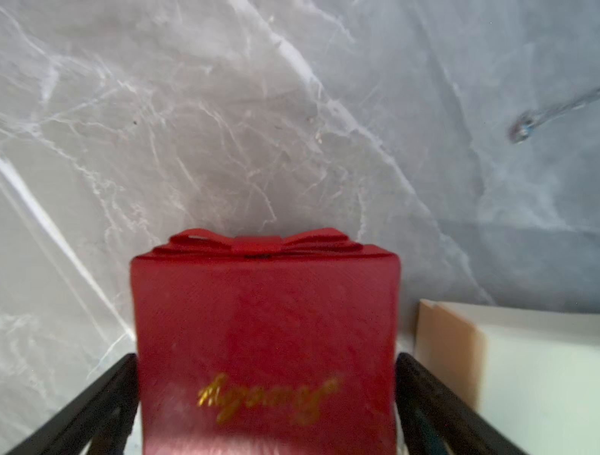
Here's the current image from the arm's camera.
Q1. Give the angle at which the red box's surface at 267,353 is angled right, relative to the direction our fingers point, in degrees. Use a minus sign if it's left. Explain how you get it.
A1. Normal (right, down, forward): (0.12, 0.06, -0.99)
Fingers: (-0.11, -0.46, 0.88)
Result: 0

